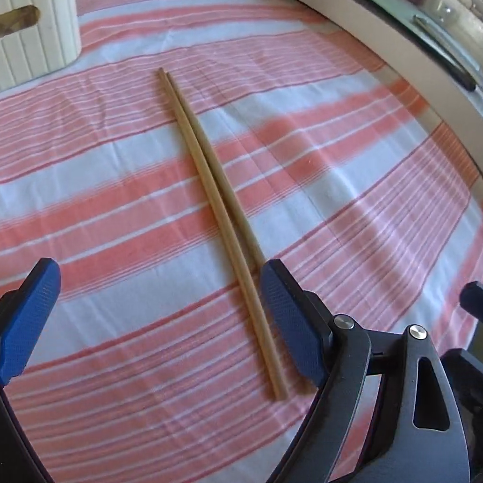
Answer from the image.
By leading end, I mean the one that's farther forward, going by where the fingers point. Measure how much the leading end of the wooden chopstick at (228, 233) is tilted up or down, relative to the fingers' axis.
42 deg up
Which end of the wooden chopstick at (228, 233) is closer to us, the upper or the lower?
the lower end
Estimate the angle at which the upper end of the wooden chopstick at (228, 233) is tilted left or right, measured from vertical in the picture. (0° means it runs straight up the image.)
20 deg left
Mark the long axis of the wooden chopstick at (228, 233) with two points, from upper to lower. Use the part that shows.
(160, 69) and (283, 400)
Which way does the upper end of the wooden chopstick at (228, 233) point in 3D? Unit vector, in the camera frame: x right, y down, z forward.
[-0.35, -0.90, 0.26]
